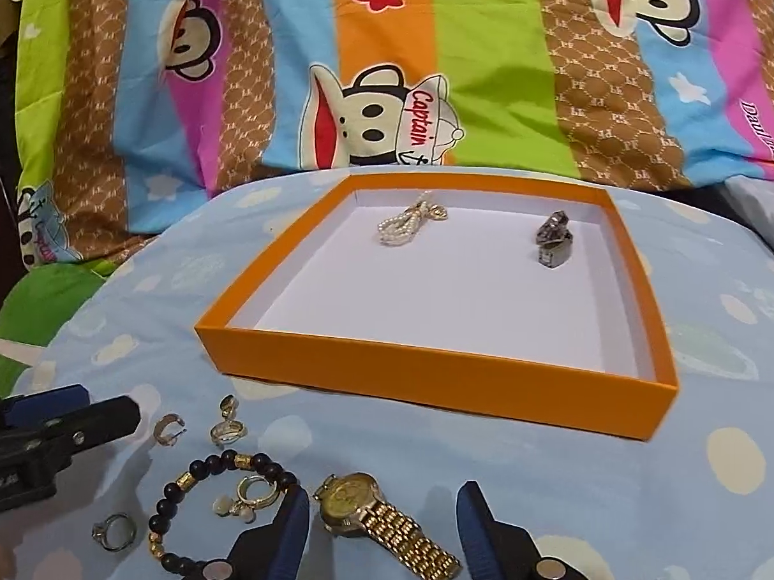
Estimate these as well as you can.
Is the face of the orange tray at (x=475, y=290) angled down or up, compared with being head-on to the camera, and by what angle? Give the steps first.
Normal (right, down, forward): (-0.14, -0.81, -0.57)
Result: 54 degrees up
